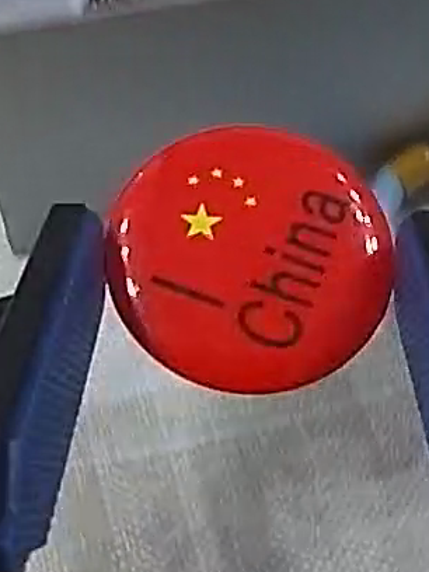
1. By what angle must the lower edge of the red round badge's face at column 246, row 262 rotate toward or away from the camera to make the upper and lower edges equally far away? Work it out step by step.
Normal (right, down, forward): (0.01, -0.34, -0.94)
Result: turn it away from the camera by 21°
